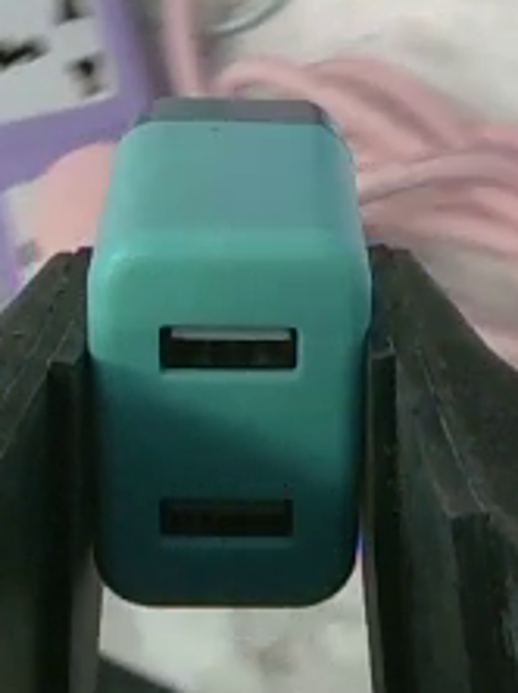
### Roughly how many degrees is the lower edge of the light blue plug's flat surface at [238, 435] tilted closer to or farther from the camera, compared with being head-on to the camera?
Farther by 29°

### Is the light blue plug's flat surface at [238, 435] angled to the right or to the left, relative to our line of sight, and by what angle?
Left by 1°

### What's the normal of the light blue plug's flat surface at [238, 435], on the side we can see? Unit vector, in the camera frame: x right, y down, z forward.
x=0.00, y=0.43, z=-0.90

